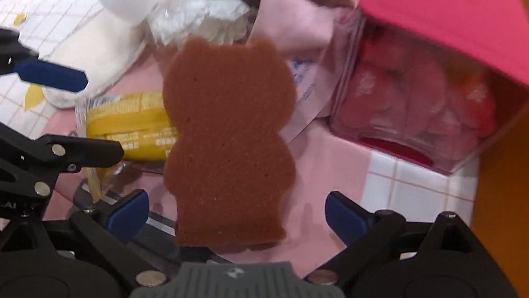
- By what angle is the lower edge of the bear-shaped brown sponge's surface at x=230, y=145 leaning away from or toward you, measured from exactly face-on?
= 1° away
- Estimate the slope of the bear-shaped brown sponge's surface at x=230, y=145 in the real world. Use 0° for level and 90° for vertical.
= 30°
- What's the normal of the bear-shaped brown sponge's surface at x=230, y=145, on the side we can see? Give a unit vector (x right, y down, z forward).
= (0.24, 0.04, -0.97)
